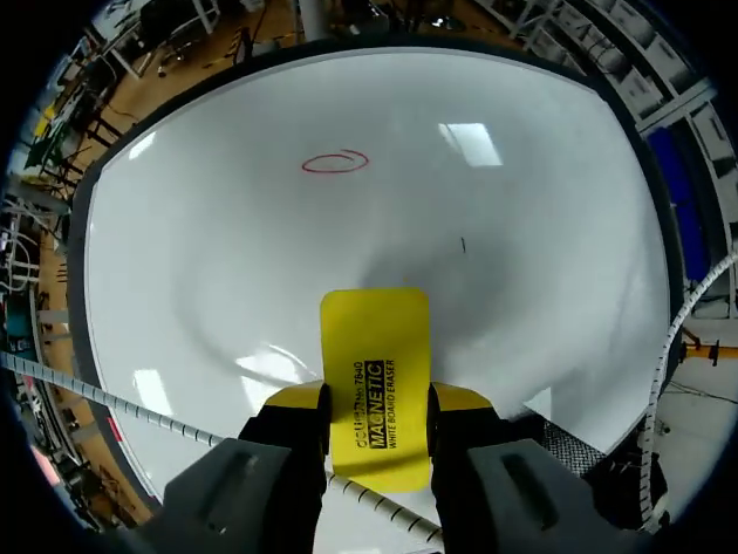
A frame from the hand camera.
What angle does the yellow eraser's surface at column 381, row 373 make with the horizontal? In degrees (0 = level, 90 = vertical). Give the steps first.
Normal (right, down, forward): (-0.04, -0.19, -0.98)
Up: (0.02, -0.08, -1.00)
Result: 7 deg

